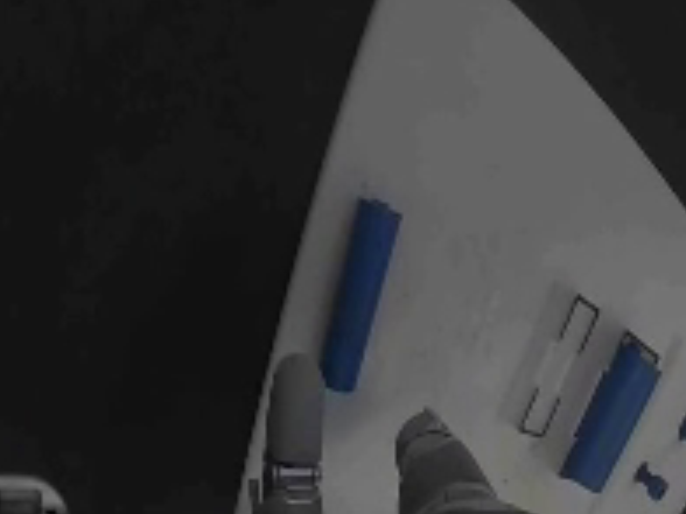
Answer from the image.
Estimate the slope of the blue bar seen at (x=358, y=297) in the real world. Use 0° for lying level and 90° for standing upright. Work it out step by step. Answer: Ends: upper (x=383, y=203); lower (x=333, y=389)
Axis, lower to upper (right, down, forward): x=0.30, y=-0.95, z=-0.11
Up: x=0.35, y=0.21, z=-0.91
Result: 0°
